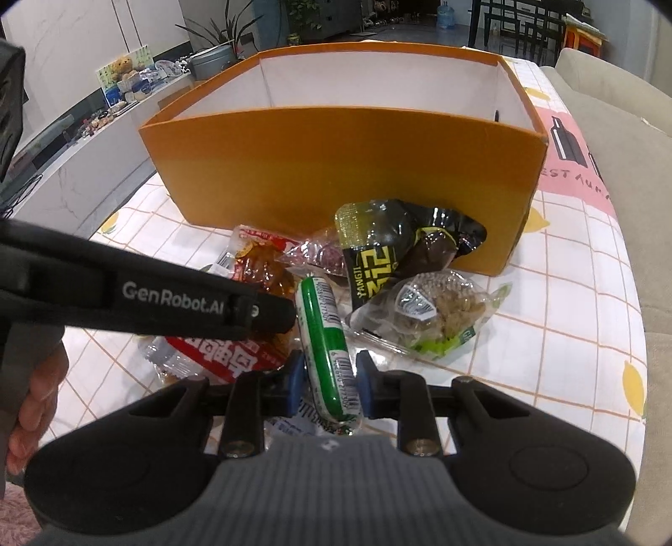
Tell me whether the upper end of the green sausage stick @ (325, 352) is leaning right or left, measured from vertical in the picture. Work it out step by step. Ends: upper (309, 276); lower (342, 428)
Result: left
